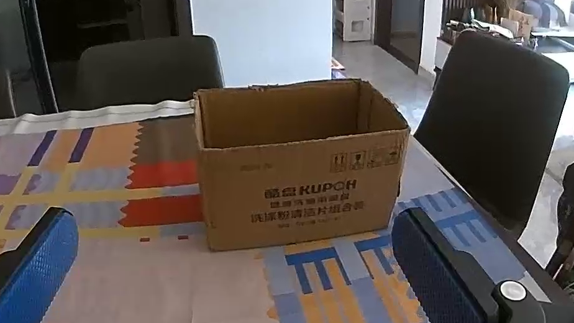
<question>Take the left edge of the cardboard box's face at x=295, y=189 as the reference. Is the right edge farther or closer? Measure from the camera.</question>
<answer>Farther</answer>
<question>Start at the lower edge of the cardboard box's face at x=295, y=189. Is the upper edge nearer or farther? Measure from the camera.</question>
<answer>Nearer</answer>
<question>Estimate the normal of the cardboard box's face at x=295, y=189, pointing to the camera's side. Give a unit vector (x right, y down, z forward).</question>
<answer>[0.18, 0.57, -0.80]</answer>
